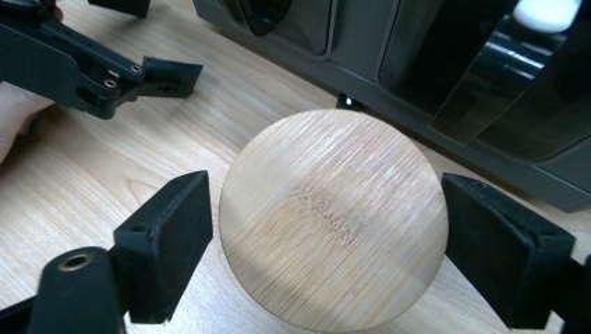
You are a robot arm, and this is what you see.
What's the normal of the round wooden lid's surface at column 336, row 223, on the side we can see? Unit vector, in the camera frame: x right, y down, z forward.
(-0.02, -0.27, -0.96)
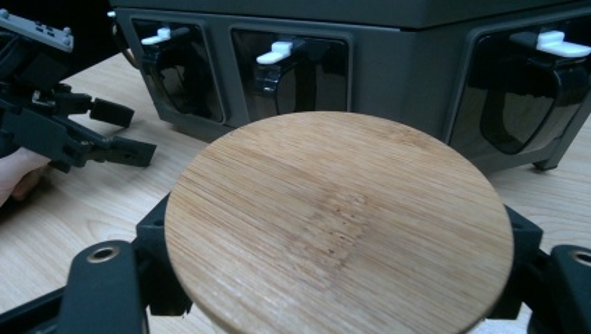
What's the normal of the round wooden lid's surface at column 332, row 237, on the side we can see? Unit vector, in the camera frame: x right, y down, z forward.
(-0.02, -0.77, -0.64)
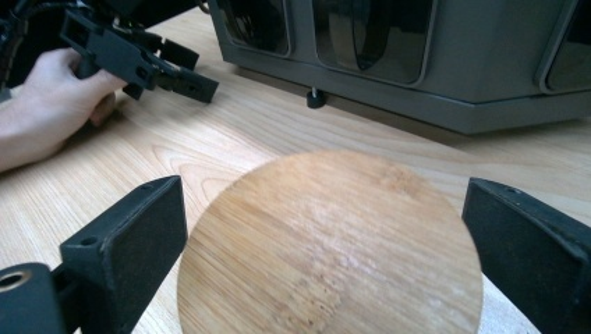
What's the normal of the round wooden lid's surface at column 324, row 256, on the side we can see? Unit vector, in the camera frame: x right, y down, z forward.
(-0.16, -0.66, -0.73)
